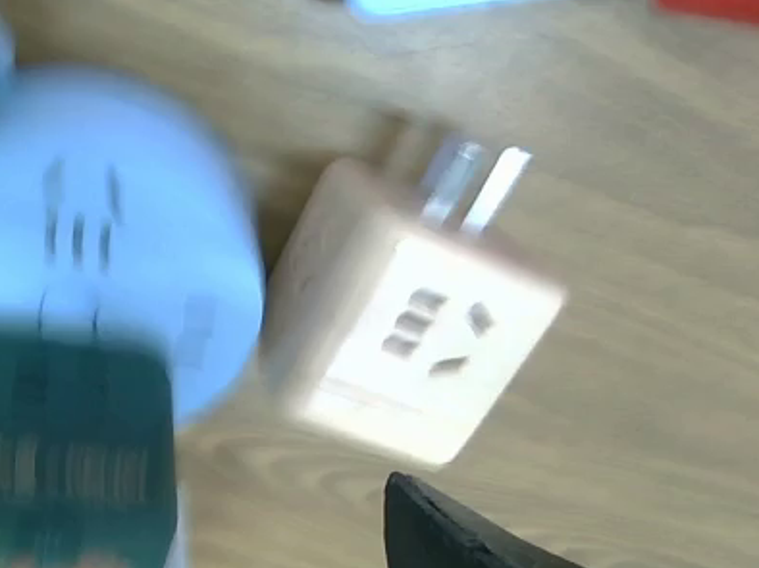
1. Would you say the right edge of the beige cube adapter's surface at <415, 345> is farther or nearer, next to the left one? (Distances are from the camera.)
farther
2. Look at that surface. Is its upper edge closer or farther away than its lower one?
closer
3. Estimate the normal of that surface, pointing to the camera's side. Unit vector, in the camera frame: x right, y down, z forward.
[0.25, 0.39, -0.89]
